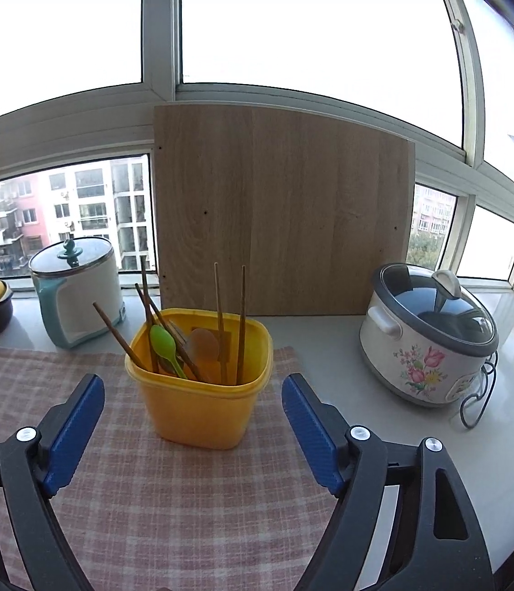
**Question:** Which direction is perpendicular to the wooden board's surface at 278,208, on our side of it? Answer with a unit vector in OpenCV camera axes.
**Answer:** x=0.18, y=0.39, z=-0.91

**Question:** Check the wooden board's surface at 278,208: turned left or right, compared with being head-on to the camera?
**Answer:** Right.

